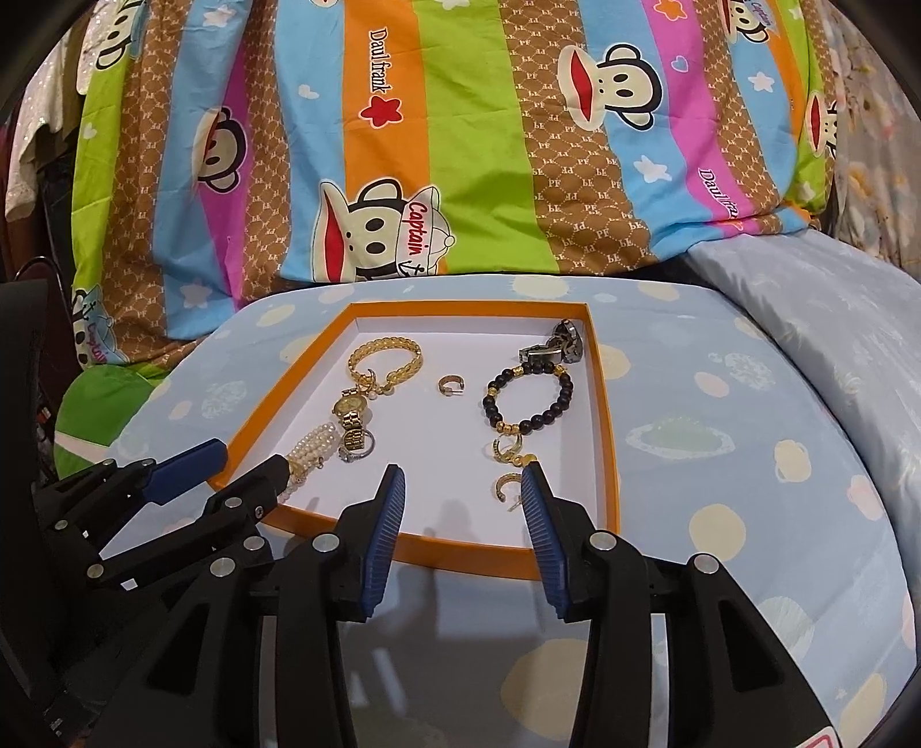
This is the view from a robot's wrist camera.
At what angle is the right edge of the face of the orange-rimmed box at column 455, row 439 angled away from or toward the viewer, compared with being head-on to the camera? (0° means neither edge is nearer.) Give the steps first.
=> Normal (right, down, forward): x=-0.11, y=-0.79, z=-0.61
Result: toward by 9°
